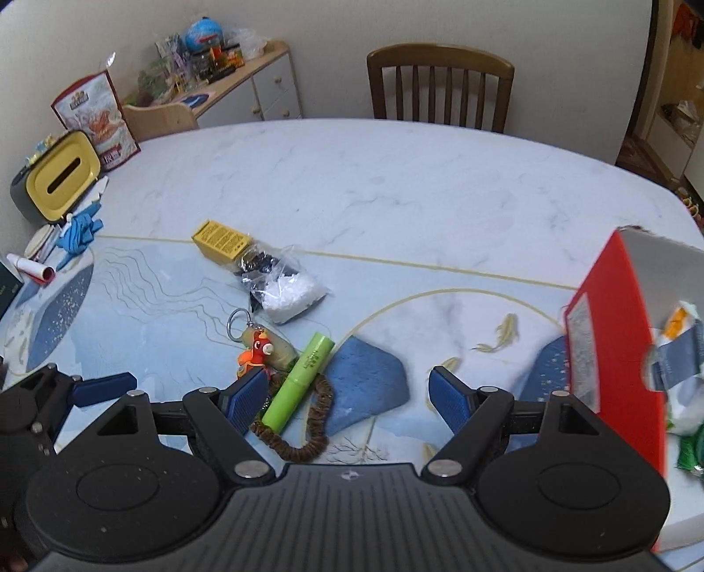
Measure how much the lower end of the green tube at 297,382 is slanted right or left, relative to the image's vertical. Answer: 30 deg left
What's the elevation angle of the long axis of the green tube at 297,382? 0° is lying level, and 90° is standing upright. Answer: 14 deg
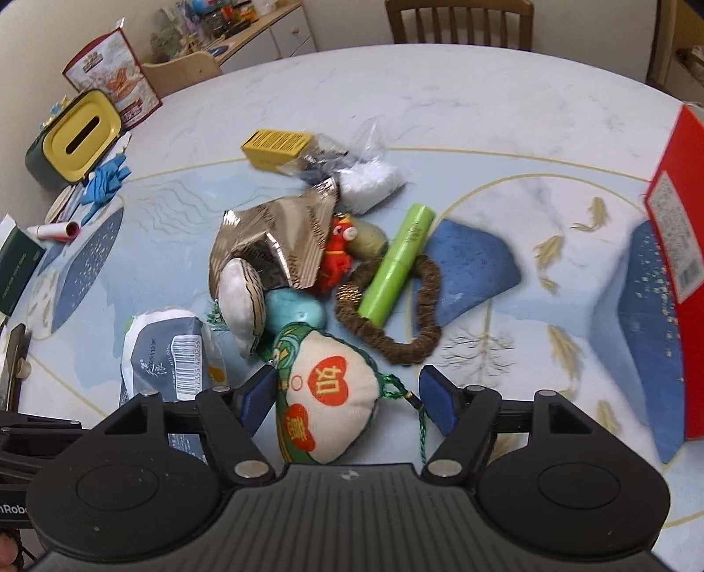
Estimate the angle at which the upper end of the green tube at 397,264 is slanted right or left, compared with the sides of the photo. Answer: 27 deg right
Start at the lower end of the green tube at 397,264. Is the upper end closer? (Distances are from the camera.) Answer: No
